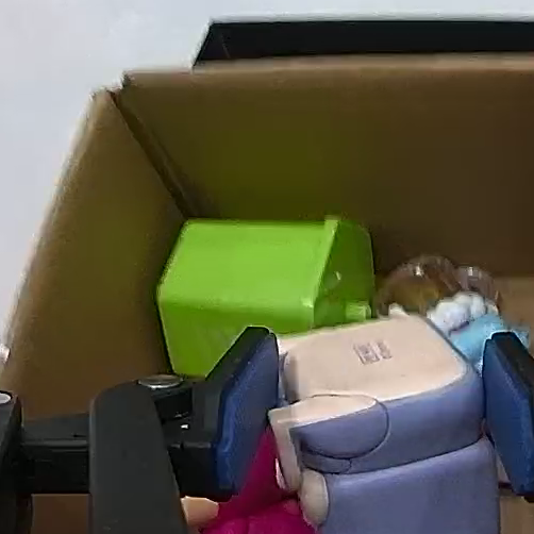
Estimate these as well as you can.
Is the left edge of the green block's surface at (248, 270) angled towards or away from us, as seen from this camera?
away
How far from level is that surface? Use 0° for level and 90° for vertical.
1 degree
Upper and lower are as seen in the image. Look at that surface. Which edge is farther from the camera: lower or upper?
upper
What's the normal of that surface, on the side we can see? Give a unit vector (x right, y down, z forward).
[-0.24, -0.51, -0.83]
